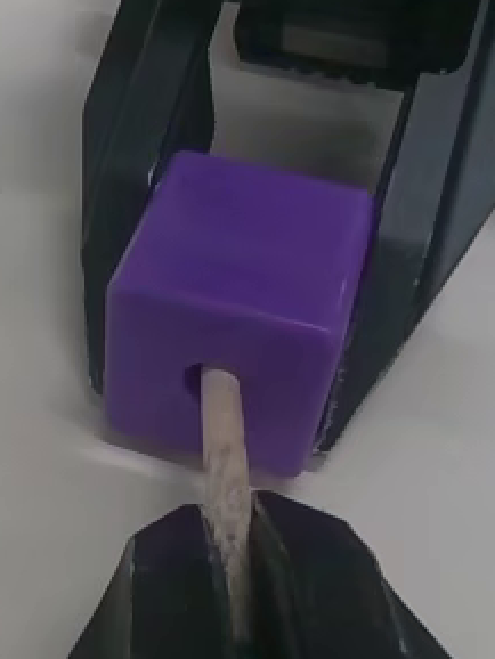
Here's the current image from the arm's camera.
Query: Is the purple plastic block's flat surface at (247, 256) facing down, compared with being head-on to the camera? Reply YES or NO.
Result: NO
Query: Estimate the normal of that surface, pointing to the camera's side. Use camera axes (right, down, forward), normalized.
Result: x=0.14, y=-0.65, z=-0.75
